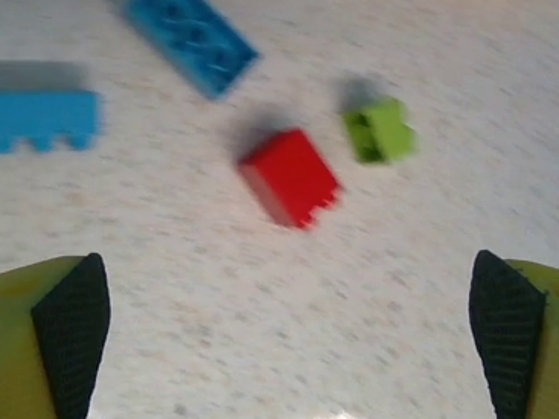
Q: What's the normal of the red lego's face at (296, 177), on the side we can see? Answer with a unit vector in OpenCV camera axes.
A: x=0.36, y=0.03, z=-0.93
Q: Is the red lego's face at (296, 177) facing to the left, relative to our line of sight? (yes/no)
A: no
